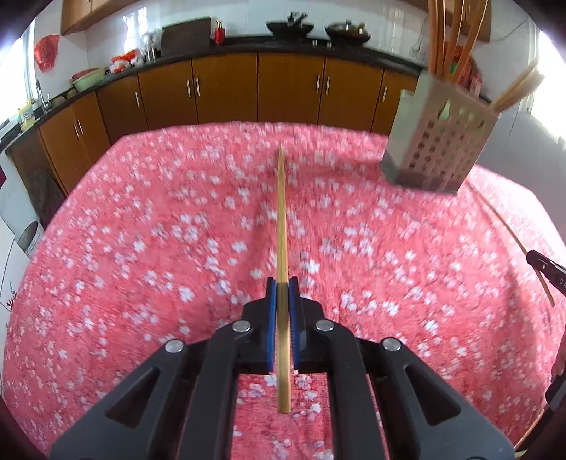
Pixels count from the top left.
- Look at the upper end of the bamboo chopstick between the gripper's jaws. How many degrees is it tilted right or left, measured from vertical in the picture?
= 1° left
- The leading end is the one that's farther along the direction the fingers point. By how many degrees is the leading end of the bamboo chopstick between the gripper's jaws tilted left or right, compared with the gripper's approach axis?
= 0°
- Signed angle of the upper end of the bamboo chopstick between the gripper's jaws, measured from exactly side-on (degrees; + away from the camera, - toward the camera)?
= 41
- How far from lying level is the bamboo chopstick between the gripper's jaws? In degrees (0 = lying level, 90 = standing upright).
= 0°
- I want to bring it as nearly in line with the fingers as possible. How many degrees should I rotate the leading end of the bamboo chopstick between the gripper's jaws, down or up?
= turn it 34° down
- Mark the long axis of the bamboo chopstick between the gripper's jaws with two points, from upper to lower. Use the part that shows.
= (280, 147) and (284, 413)
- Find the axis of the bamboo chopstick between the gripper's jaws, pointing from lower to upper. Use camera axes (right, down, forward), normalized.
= (-0.01, -0.76, 0.65)
